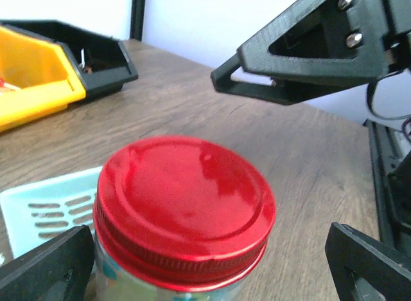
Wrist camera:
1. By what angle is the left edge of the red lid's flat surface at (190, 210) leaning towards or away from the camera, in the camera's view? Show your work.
Normal (right, down, forward): (0.22, -0.79, -0.57)
Result: 14 degrees towards the camera
